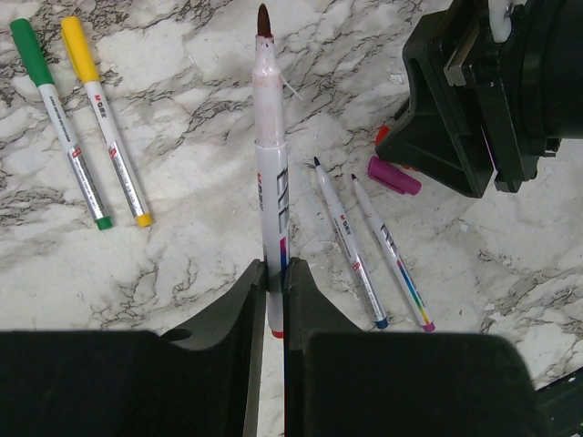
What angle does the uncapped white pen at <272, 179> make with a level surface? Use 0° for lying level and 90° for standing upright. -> 32°
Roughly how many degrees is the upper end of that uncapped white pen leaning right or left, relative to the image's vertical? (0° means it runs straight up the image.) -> left by 2°
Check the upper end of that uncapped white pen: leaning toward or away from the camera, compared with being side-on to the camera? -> toward the camera
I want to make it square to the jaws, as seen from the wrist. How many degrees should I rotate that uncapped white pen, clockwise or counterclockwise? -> 0°
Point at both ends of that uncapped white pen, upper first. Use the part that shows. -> <266, 4> and <277, 338>
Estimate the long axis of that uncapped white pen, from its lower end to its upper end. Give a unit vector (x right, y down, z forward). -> [0.00, -0.82, -0.57]
